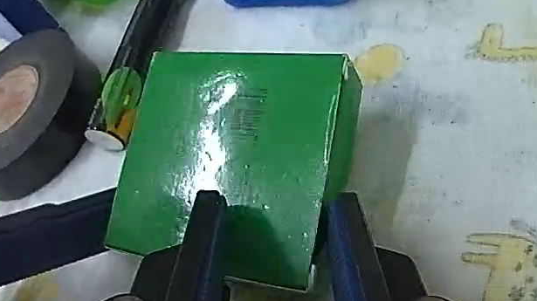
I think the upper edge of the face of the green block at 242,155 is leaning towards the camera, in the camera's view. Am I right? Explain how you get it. Normal (right, down, forward): (-0.37, -0.24, -0.90)
Result: No.
